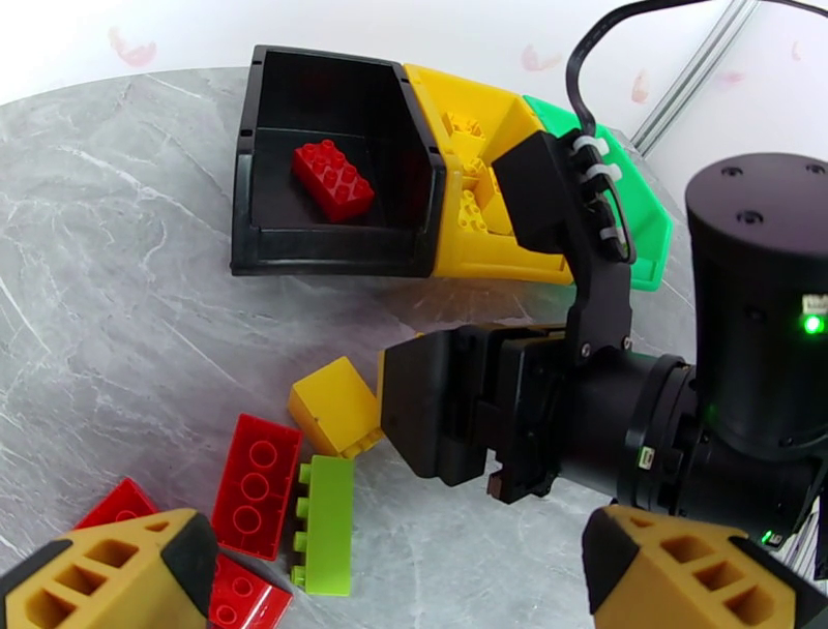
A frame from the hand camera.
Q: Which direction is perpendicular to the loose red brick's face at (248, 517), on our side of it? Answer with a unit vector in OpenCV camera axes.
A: x=0.34, y=-0.55, z=-0.77
